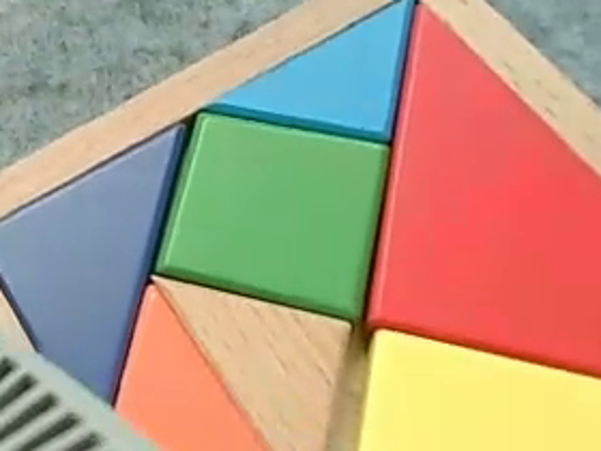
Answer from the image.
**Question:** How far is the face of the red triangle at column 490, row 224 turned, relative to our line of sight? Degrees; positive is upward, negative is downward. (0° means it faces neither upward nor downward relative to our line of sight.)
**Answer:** 24

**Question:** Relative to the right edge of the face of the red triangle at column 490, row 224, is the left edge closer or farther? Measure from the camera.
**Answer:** closer

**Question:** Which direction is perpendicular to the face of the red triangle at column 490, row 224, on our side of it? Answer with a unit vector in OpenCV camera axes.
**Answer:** x=0.11, y=-0.40, z=-0.91

